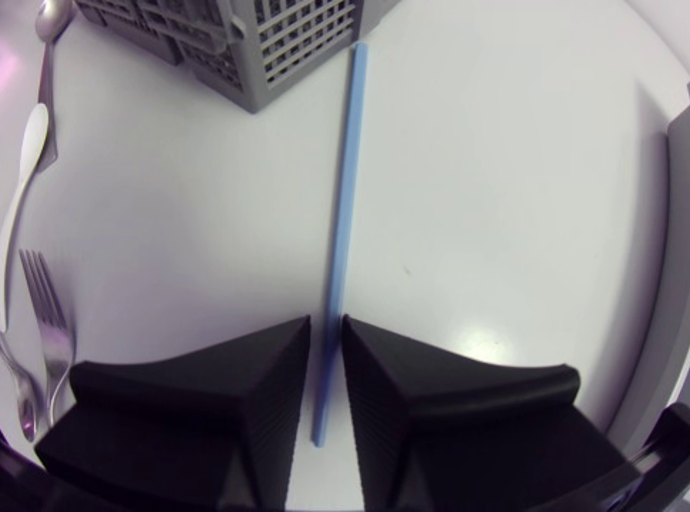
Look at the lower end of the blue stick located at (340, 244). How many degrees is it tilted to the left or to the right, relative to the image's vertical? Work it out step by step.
Ends: lower (317, 445); upper (361, 43)
Result: to the left by 6 degrees

